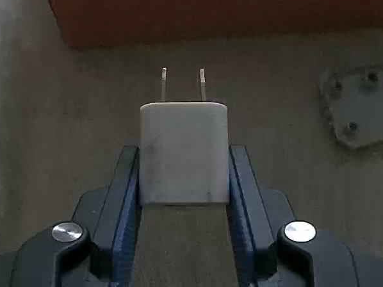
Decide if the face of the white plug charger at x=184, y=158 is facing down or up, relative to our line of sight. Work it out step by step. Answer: Normal (right, down, forward): x=-0.03, y=-0.20, z=-0.98
Result: Up
